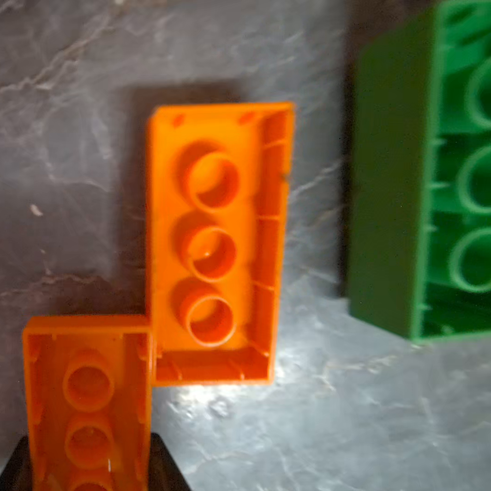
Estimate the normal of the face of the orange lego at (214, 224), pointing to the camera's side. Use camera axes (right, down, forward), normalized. (0.44, 0.09, -0.89)
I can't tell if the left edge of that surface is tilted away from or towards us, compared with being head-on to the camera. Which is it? Towards us
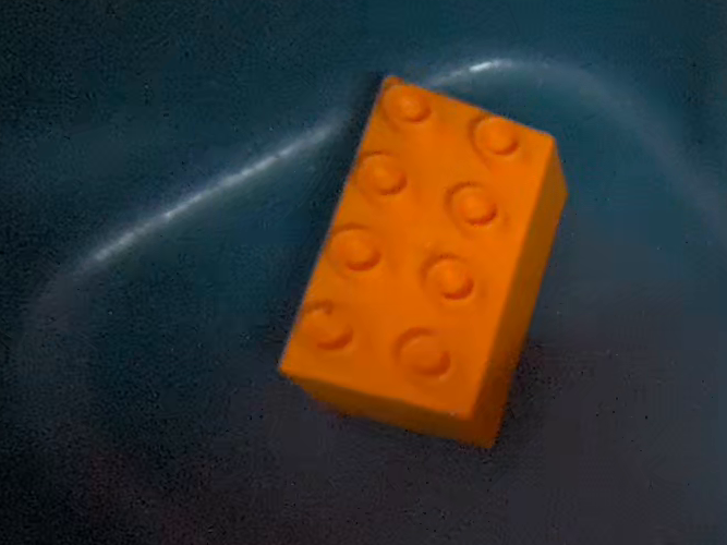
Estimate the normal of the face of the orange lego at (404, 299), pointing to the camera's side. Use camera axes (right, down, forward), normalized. (-0.24, -0.43, -0.87)
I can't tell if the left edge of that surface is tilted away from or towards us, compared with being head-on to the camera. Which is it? Away from us
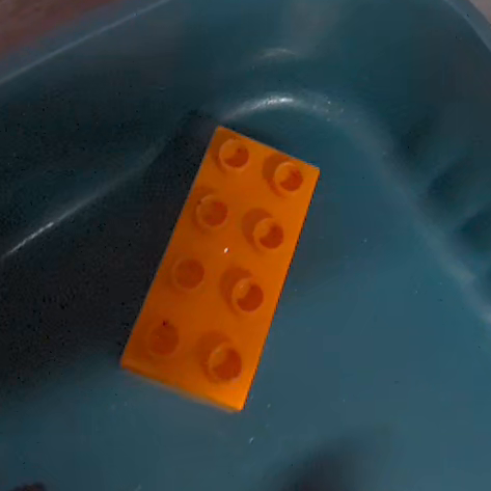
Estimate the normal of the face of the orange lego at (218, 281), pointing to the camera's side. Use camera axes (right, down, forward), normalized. (0.17, -0.24, -0.96)
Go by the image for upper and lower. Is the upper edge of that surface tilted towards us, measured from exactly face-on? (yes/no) No
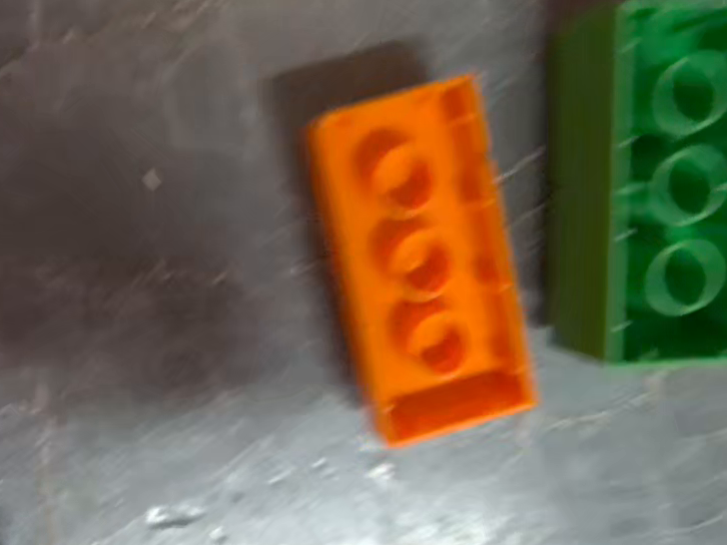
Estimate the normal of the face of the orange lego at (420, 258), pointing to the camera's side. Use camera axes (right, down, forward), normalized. (0.38, 0.10, -0.92)
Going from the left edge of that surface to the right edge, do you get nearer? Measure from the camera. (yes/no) No
